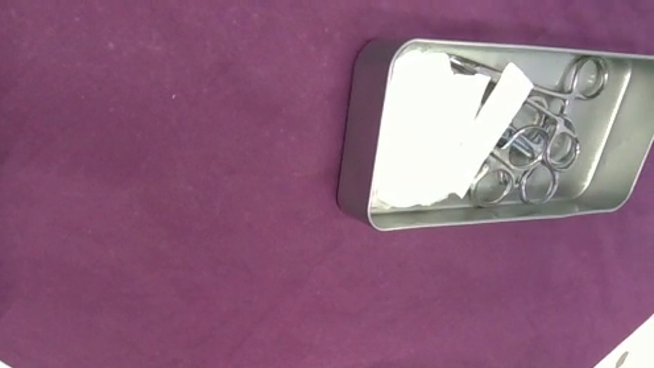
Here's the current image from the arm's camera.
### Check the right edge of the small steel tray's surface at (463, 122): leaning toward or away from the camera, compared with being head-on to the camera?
away from the camera

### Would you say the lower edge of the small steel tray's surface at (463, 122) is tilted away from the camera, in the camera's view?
yep

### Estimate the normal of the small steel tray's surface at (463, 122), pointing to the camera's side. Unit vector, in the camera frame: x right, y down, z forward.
(0.54, 0.23, -0.81)

